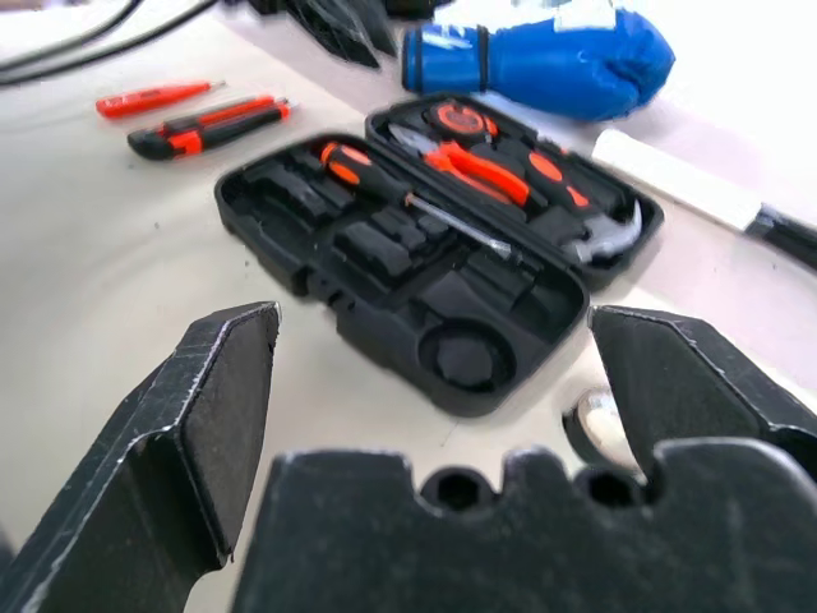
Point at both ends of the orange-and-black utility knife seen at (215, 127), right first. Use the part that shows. (292, 101) and (134, 155)
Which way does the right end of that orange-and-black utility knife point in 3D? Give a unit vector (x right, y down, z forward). x=0.62, y=-0.50, z=0.61
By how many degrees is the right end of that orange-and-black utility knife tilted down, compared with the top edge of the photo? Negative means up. -19
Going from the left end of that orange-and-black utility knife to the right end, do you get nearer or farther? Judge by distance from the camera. farther
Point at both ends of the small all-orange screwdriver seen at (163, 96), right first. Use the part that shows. (224, 82) and (97, 111)
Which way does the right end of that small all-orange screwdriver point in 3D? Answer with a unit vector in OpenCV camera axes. x=0.61, y=-0.47, z=0.64
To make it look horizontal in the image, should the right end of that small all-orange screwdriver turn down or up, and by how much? turn it 13 degrees down
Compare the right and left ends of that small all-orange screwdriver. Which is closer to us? left
